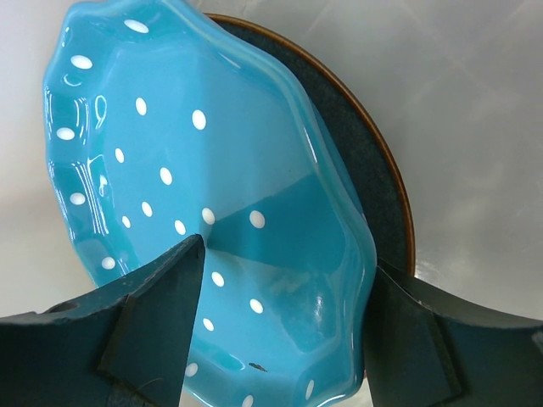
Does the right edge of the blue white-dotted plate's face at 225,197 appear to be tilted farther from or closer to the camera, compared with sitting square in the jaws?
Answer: closer to the camera
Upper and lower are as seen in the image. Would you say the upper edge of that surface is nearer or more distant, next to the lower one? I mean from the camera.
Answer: nearer
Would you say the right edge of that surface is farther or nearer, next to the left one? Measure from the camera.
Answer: nearer
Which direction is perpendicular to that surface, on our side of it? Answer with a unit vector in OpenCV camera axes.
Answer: [-0.55, 0.30, -0.78]
